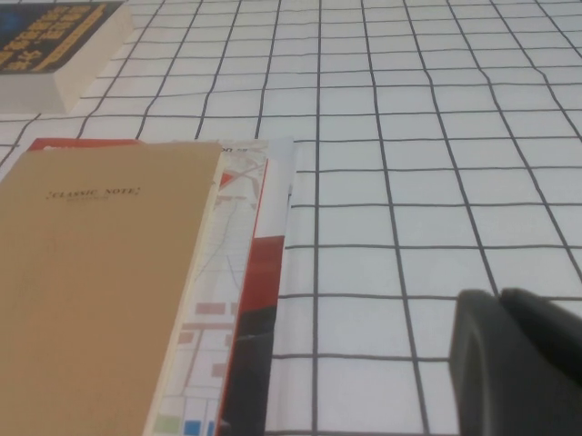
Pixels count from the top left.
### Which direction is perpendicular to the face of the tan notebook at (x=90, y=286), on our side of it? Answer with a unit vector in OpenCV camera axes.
[-0.05, -0.76, -0.65]

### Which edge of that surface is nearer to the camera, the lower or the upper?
Lower

